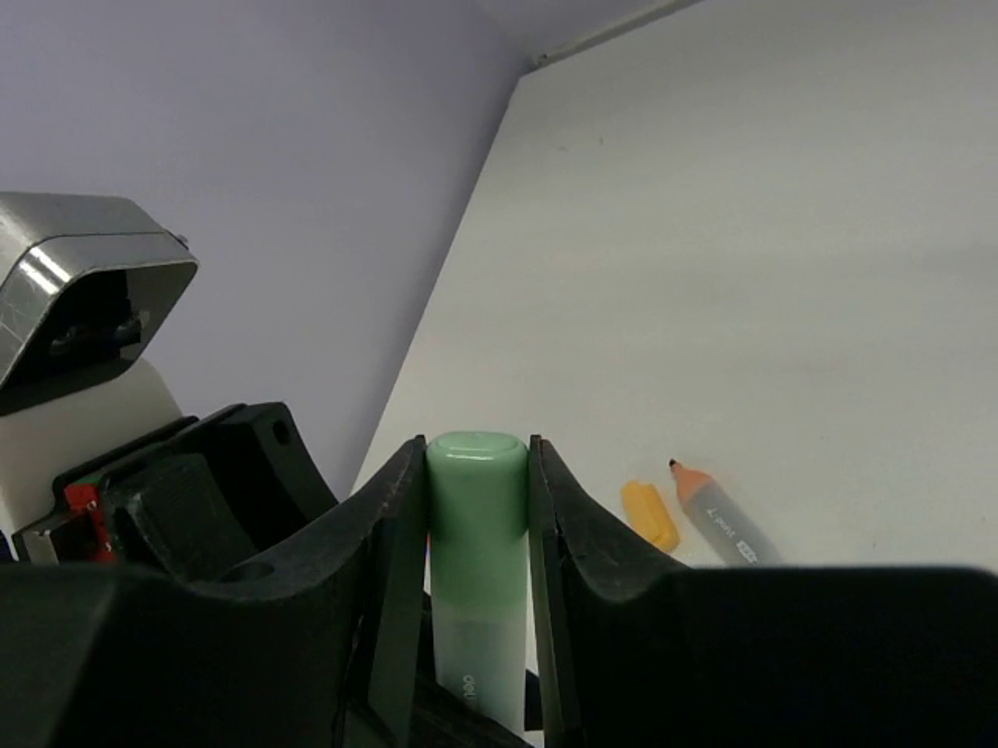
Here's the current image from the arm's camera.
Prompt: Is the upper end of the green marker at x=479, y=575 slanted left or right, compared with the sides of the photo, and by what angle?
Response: 2 deg left

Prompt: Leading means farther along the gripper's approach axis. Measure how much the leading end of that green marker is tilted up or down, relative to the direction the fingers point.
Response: 62 deg up

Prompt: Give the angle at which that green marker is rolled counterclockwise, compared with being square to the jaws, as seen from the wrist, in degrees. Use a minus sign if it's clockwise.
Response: 0

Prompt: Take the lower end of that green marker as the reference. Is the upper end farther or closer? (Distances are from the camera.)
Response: closer

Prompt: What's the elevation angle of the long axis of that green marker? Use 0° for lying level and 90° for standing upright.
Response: 36 deg

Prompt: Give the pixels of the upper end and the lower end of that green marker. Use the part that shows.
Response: x=474, y=432 and x=486, y=737

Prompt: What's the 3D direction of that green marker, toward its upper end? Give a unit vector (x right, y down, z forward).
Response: [-0.02, -0.93, -0.37]

